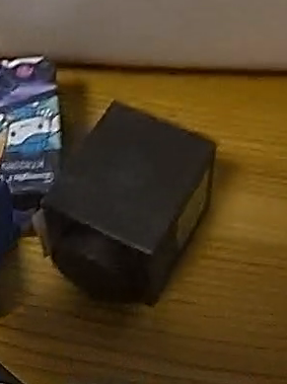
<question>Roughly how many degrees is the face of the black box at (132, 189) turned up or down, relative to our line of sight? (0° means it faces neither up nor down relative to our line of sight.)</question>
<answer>up by 33°</answer>
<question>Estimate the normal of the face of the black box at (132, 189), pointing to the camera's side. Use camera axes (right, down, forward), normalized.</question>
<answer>(0.02, -0.54, -0.84)</answer>
